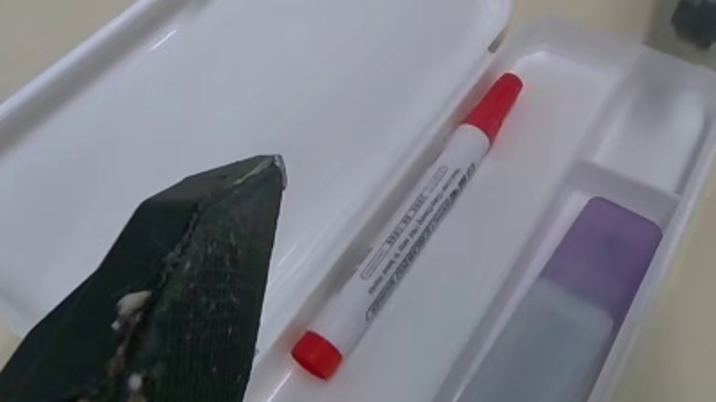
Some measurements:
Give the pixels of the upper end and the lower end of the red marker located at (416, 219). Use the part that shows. (518, 78) and (307, 370)
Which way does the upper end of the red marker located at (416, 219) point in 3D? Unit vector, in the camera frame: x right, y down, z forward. x=0.57, y=-0.72, z=0.39
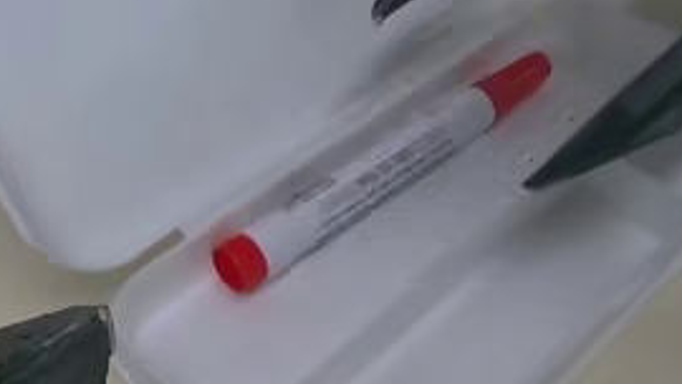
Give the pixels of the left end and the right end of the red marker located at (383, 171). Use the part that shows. (221, 280) and (548, 60)
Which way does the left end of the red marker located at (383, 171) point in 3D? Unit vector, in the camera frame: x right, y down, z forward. x=-0.72, y=0.49, z=-0.49
